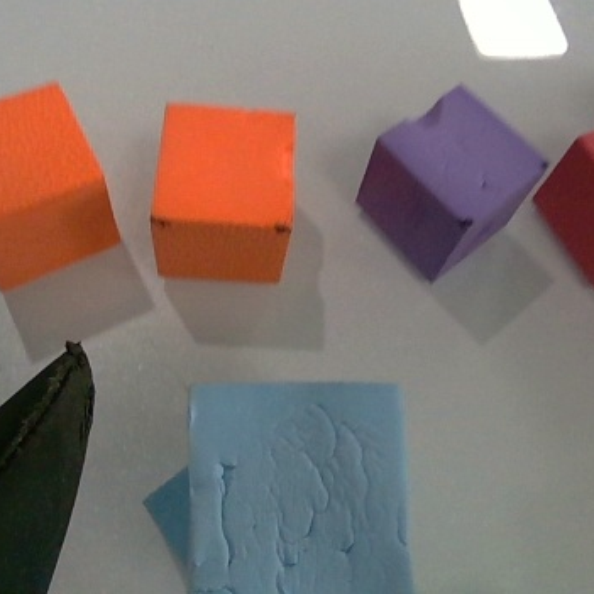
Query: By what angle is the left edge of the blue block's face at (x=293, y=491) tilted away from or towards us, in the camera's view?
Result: 6 degrees towards
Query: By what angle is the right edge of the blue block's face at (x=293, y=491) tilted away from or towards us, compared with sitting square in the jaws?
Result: 4 degrees away
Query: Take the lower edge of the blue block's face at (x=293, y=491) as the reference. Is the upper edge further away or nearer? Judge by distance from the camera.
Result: further away
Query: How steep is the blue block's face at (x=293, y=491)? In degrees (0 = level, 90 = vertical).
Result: 0 degrees
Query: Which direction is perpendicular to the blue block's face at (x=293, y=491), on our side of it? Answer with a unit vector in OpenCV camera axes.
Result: (0.11, -0.42, -0.90)
